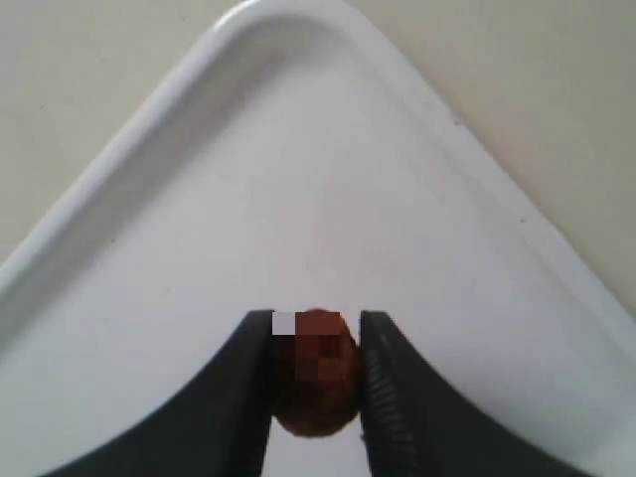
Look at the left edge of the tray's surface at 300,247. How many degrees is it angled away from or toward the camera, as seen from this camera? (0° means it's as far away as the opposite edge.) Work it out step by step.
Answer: Normal (right, down, forward): [-0.17, 0.34, -0.93]
Result: Away by 13 degrees.
